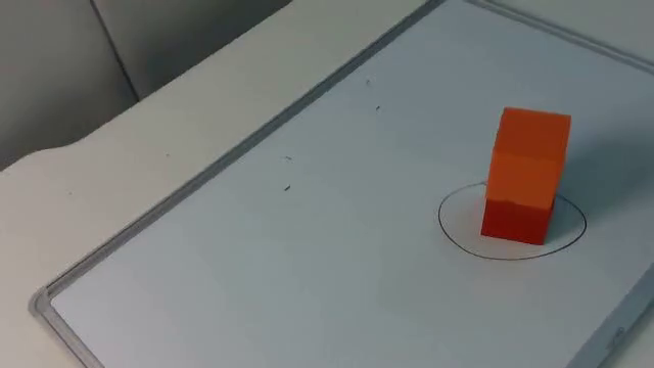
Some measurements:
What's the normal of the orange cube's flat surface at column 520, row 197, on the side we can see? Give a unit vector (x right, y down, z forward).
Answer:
[-0.34, 0.72, -0.61]
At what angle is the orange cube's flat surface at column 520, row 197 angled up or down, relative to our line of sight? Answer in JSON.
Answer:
{"direction": "down", "degrees": 48}
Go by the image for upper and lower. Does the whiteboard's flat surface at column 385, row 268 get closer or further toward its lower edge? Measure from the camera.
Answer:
closer
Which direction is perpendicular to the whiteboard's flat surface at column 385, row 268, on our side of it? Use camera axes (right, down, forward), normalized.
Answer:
[-0.14, -0.68, -0.72]
